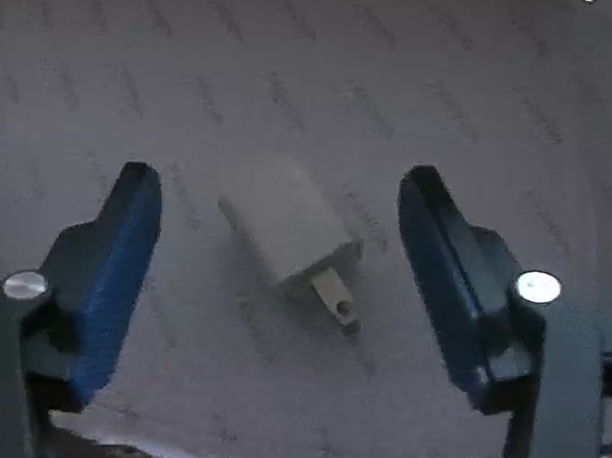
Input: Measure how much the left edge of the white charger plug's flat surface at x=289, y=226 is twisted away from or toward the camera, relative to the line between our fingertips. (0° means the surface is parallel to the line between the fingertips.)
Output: Away by 6°
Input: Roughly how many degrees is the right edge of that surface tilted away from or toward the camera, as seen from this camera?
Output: Toward by 5°
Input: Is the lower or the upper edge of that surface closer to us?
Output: Lower
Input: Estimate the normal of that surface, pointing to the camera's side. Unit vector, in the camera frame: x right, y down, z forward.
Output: (-0.06, -0.37, -0.93)
